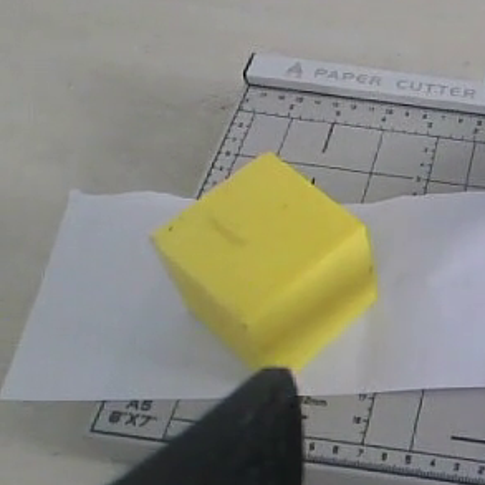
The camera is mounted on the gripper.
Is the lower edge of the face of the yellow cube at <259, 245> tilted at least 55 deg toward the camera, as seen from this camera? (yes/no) No.
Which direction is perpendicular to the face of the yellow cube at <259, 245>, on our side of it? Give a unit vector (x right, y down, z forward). (-0.21, -0.56, -0.80)
